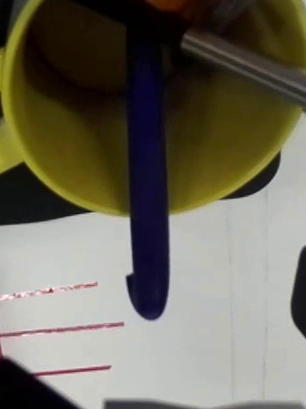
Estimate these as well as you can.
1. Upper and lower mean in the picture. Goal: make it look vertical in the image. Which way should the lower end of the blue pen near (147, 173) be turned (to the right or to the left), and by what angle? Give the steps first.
Ends: lower (152, 319); upper (142, 26)
Result: Turn it 2° to the left
